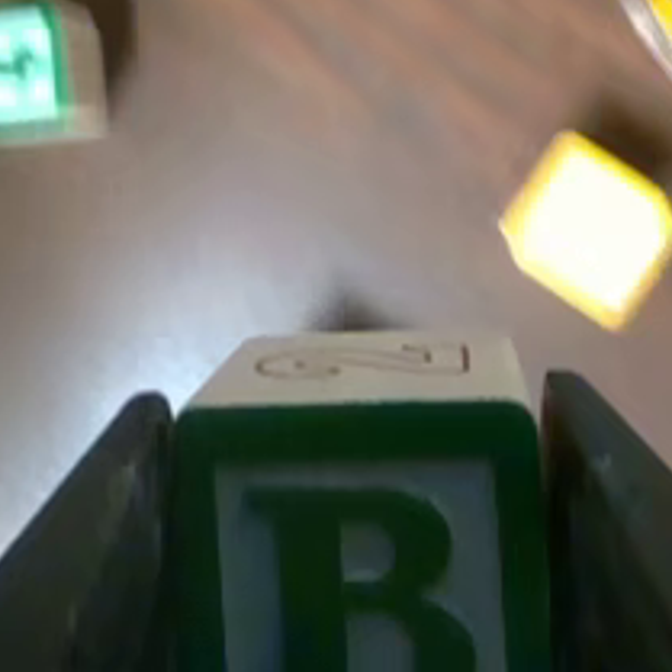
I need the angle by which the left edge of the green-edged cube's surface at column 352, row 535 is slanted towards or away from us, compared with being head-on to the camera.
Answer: Away from us by 1°.
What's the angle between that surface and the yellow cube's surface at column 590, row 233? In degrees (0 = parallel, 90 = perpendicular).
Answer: 6°.
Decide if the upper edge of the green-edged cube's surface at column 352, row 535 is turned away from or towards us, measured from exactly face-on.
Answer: Towards us.
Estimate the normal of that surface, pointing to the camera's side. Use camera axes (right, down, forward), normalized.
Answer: (-0.03, 0.15, -0.99)
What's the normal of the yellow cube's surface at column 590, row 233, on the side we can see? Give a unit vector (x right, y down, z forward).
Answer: (-0.14, 0.18, -0.97)
